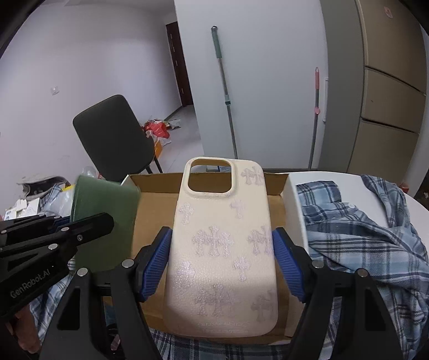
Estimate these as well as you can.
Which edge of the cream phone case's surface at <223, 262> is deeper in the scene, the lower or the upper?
upper

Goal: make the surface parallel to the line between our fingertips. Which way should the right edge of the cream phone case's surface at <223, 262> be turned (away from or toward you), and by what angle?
turn it toward me by 3 deg

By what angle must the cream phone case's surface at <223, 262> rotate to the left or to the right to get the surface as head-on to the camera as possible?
turn it left by 4 deg

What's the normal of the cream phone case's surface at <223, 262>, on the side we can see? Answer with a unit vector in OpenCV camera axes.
(0.03, -0.65, -0.76)

